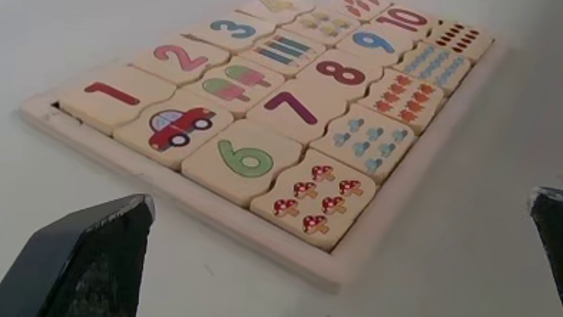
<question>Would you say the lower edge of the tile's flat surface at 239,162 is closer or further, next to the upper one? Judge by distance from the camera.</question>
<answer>Closer</answer>
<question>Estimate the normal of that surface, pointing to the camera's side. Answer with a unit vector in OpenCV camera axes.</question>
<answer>(0.13, -0.77, -0.63)</answer>
